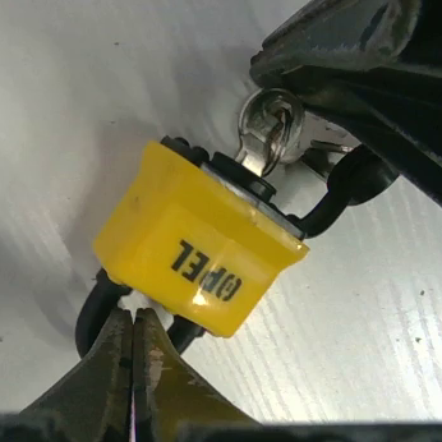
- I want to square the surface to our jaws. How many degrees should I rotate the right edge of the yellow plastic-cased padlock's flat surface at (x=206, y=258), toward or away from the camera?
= Turn it 13° toward the camera
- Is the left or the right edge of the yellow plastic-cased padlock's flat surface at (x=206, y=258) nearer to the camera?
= The left edge
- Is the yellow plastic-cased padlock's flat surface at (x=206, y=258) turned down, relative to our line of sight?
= Yes
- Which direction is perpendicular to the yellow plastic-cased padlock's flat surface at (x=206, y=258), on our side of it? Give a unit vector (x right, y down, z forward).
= x=0.37, y=0.25, z=-0.89
